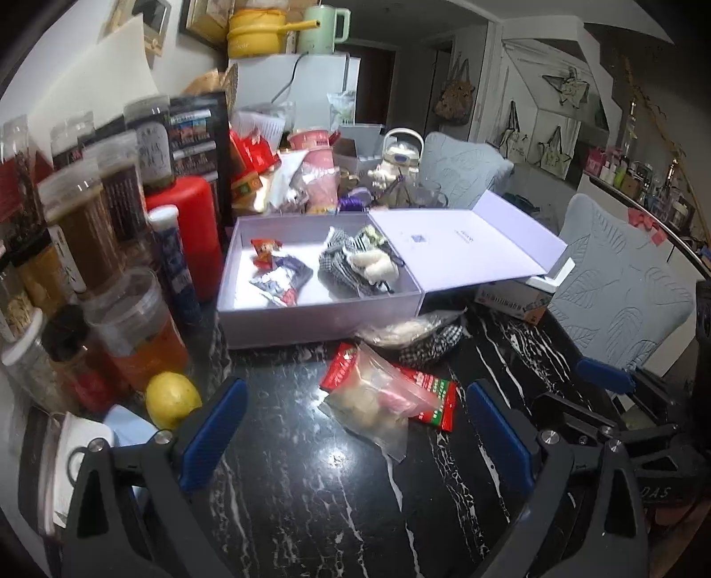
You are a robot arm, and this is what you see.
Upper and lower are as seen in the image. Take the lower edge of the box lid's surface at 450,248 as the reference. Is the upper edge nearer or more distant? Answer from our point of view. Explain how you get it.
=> Normal (right, down, forward): x=0.03, y=-0.77, z=-0.64
Result: more distant
